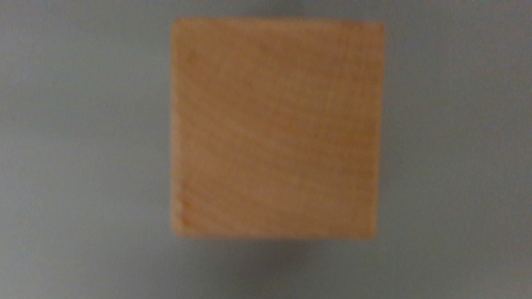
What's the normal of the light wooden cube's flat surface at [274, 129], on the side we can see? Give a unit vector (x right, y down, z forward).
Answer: x=0.09, y=-0.06, z=-0.99
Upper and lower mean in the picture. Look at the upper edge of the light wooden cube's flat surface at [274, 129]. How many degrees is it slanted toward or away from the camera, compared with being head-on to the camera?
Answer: Away from the camera by 5°.
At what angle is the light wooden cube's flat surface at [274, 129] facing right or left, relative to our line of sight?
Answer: Right by 6°.
